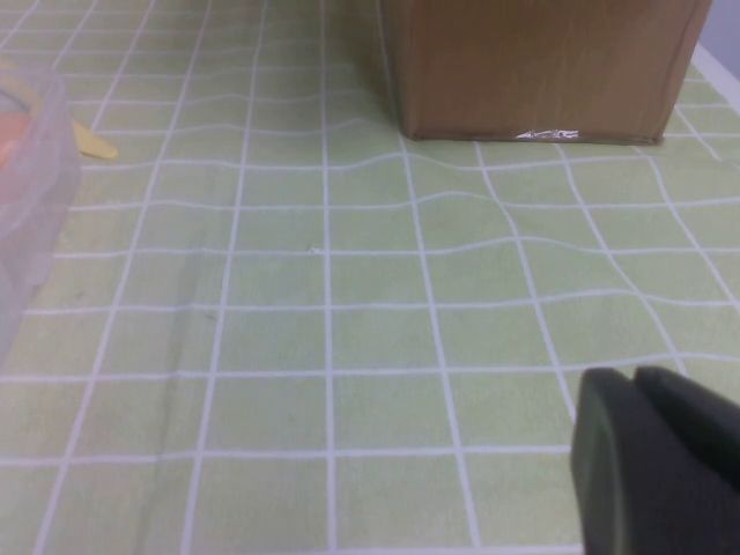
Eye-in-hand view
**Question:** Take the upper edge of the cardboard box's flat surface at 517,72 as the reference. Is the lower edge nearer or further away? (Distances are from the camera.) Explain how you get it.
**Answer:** Normal (right, down, forward): (0.02, 0.64, -0.76)
Result: Further away.

